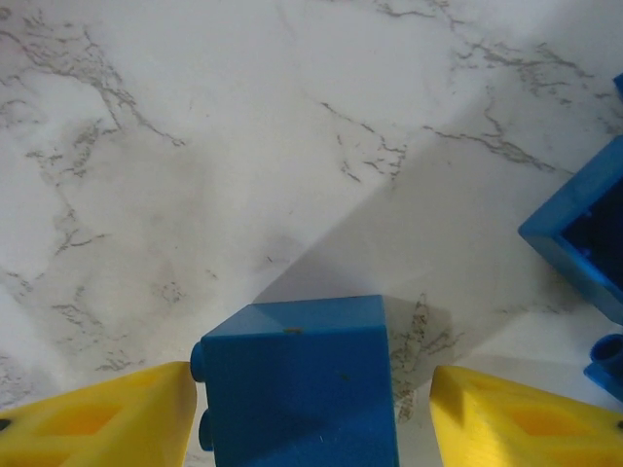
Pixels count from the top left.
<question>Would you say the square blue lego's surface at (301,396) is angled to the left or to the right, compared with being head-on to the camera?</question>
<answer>left</answer>
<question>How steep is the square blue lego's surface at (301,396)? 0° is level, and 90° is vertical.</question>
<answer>2°</answer>
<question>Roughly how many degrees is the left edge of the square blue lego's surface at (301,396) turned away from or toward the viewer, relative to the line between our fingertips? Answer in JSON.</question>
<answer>{"direction": "away", "degrees": 7}</answer>
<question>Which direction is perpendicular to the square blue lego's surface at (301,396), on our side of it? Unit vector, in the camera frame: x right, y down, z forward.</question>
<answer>x=-0.13, y=0.02, z=-0.99</answer>
